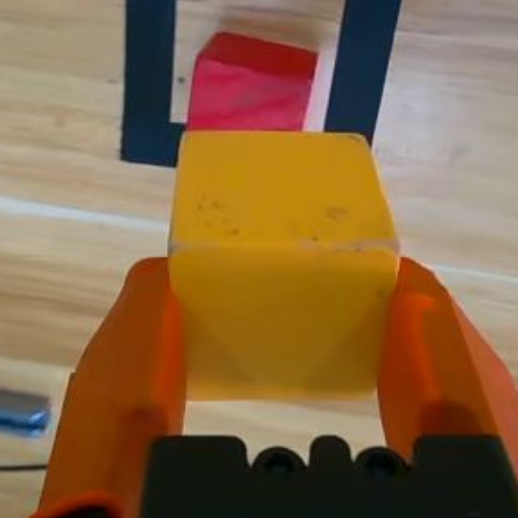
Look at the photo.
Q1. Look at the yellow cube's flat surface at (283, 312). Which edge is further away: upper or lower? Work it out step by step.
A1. Normal (right, down, forward): (0.03, 0.59, -0.81)
Result: Lower

